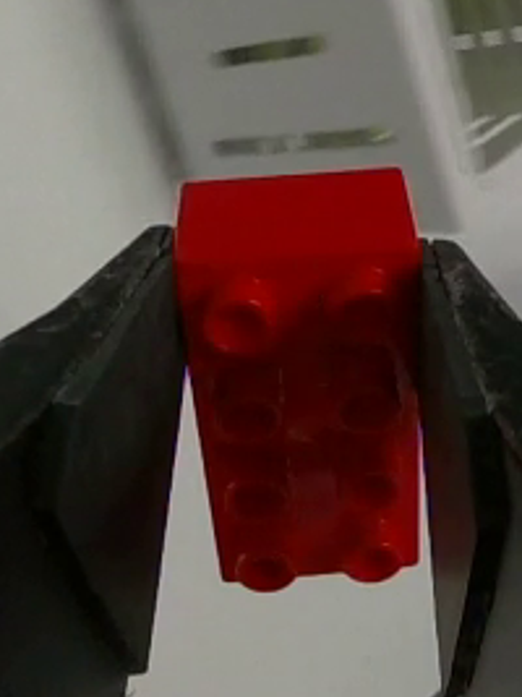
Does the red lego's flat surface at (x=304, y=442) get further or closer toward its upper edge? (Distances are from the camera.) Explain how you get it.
Normal (right, down, forward): [-0.01, 0.63, -0.78]
Result: closer
